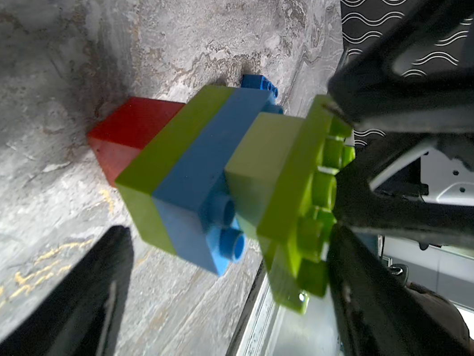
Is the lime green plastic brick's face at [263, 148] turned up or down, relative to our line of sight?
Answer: up
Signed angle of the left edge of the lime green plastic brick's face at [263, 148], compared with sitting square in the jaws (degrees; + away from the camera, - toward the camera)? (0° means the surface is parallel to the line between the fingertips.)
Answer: 12
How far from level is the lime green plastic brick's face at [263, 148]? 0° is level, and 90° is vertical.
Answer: 88°
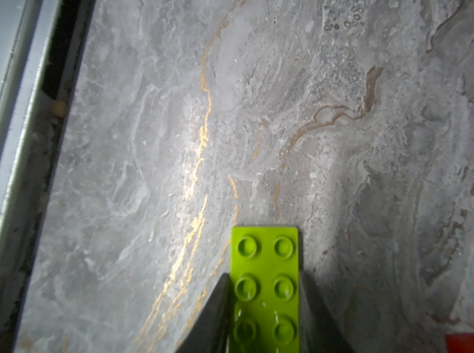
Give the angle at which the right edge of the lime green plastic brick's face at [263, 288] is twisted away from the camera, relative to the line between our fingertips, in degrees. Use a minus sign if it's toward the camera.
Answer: -1
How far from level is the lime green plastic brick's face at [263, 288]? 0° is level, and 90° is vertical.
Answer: 4°
